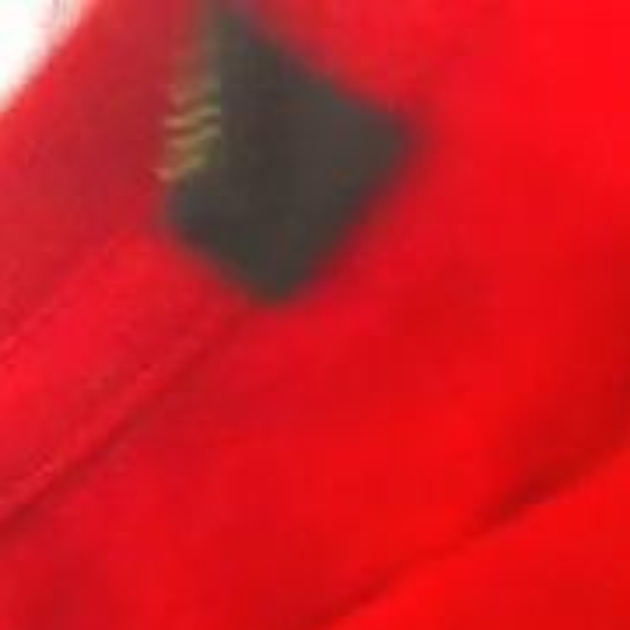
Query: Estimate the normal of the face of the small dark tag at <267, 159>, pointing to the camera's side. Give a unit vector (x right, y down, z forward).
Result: [0.02, 0.22, -0.98]
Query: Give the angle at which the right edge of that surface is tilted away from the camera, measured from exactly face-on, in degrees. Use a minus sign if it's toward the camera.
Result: 0
